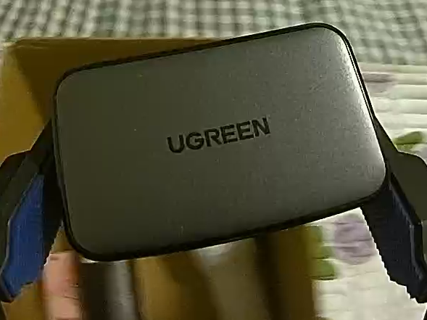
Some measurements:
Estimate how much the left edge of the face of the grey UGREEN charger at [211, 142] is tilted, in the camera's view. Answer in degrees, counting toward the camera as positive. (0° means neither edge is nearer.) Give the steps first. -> Normal (right, down, forward): x=0.03, y=-0.09, z=-1.00
Result: 1
